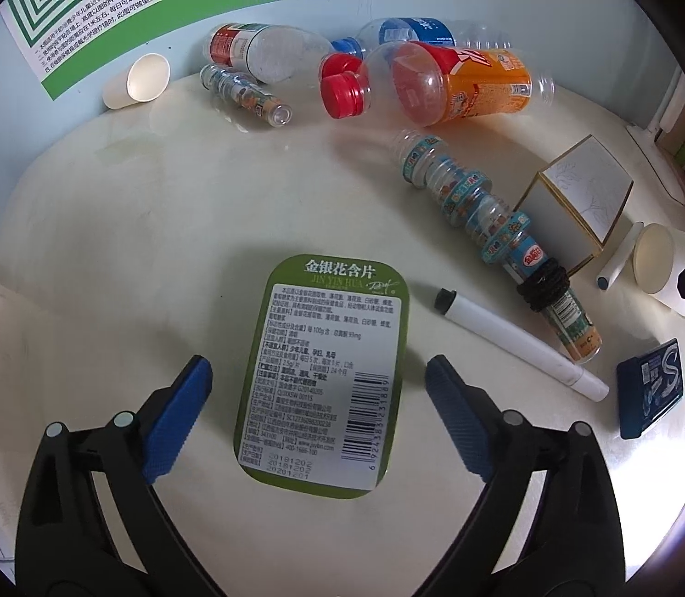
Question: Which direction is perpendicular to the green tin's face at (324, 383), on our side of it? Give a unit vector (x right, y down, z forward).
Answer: [-0.05, -0.35, -0.93]

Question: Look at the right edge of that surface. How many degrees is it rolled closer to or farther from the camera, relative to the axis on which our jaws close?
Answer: Closer by 8°

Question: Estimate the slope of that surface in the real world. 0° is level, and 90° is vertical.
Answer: 1°

